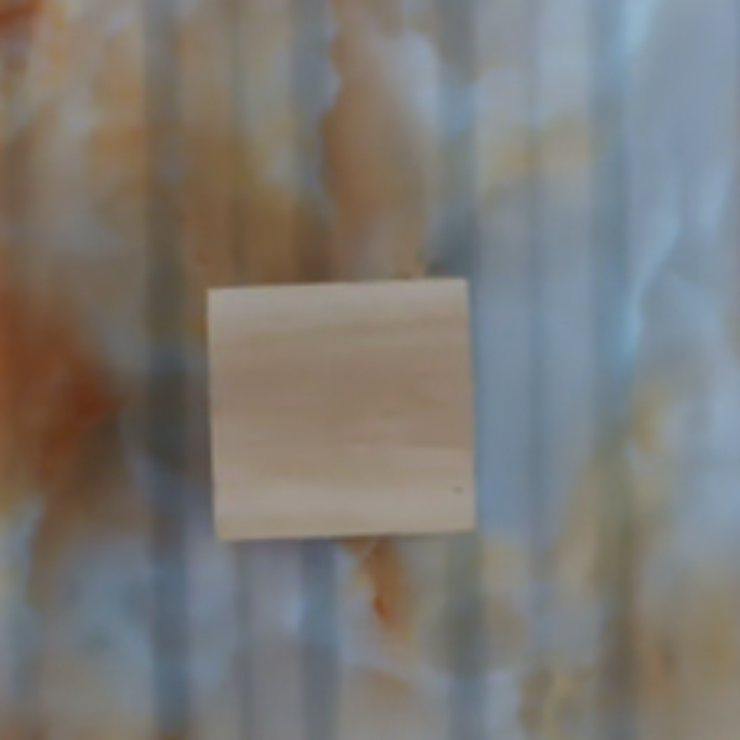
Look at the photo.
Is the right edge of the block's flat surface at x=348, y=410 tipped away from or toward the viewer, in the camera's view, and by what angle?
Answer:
3° away
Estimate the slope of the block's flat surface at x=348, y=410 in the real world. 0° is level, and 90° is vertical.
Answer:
0°
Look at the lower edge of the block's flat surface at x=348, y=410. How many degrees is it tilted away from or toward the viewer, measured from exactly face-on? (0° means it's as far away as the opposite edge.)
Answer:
5° toward
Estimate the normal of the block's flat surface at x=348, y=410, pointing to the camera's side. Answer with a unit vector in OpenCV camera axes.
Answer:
[0.06, -0.11, -0.99]
